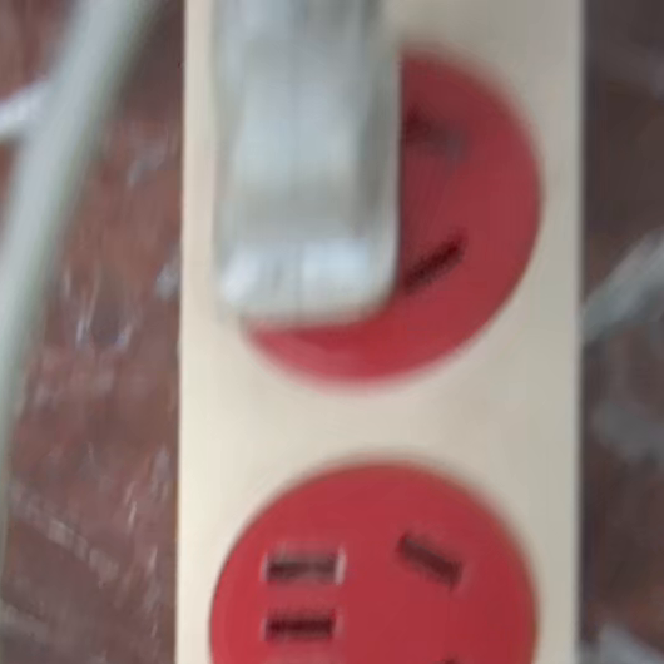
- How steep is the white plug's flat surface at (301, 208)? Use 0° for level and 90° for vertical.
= 63°
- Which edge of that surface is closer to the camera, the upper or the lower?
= the upper edge
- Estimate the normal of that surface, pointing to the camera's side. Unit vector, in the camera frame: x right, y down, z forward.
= (0.00, 0.61, -0.80)
